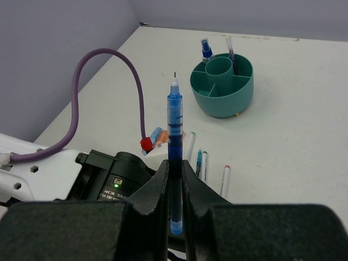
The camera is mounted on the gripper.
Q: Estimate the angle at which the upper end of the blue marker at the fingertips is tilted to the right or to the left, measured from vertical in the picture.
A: 0 degrees
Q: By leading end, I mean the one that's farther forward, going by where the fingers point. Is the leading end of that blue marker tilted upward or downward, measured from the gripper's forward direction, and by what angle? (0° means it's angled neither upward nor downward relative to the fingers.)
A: upward by 58 degrees
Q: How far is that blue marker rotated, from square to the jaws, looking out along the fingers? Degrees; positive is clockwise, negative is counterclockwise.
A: 0
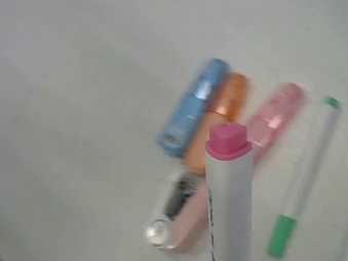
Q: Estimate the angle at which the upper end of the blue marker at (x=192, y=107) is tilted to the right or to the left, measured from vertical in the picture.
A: to the right by 28 degrees
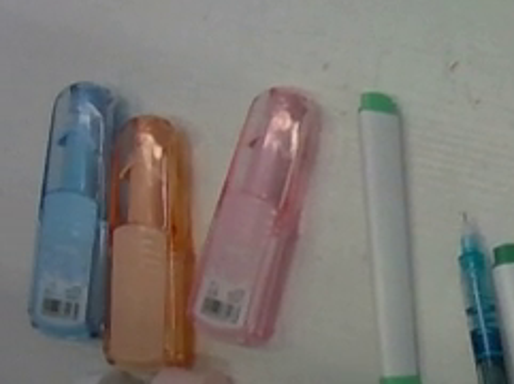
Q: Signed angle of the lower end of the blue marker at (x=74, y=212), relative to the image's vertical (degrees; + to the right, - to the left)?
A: -4
